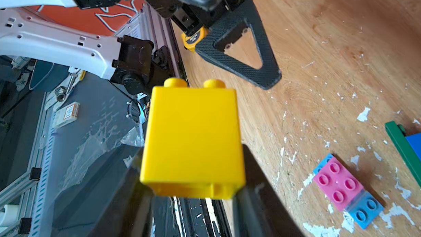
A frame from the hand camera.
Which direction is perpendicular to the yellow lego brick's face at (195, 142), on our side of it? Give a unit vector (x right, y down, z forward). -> (0.04, -0.30, -0.95)
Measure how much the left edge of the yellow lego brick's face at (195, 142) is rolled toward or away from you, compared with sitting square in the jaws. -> away by 1 deg
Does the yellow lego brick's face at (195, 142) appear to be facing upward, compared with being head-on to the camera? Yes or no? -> yes
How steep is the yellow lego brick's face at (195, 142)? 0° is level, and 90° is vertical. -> 33 deg
